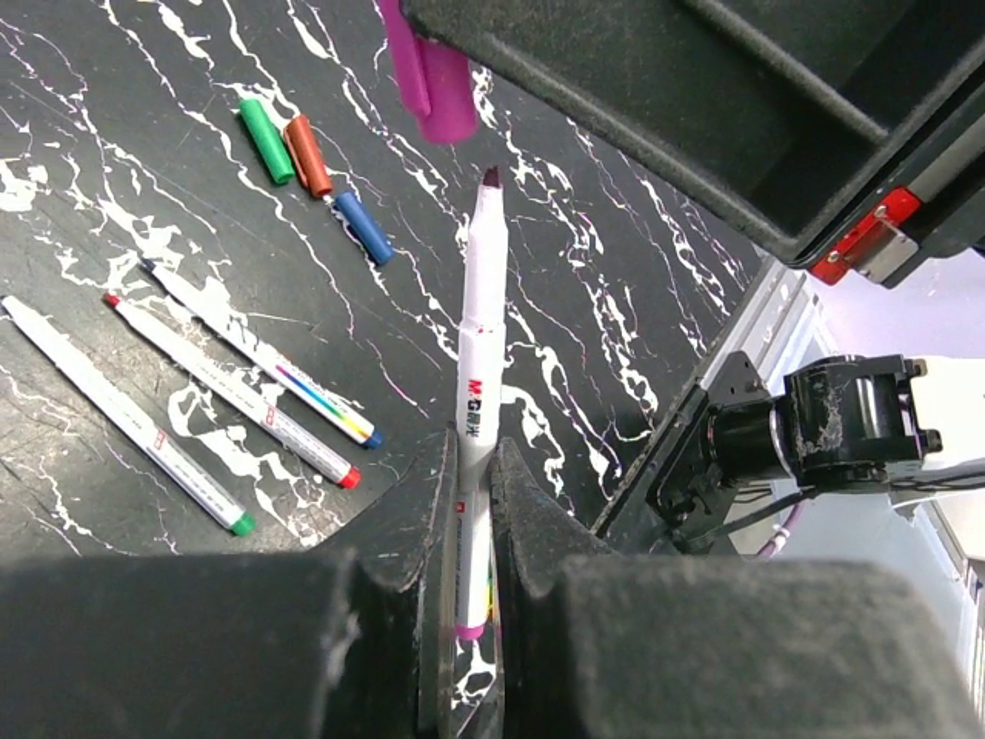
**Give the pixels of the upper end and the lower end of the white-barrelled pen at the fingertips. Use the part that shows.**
[491, 168] and [468, 639]

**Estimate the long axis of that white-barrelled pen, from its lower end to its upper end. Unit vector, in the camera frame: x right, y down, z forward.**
[0.05, -0.90, -0.43]

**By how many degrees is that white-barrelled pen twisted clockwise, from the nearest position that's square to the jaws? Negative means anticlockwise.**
3

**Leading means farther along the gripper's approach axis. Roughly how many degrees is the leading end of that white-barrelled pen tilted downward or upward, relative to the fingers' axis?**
66 degrees upward

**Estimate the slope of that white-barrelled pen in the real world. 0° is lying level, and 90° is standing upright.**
35 degrees

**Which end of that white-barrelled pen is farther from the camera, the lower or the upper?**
the lower end

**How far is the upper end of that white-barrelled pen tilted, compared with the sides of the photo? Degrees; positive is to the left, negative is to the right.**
-3

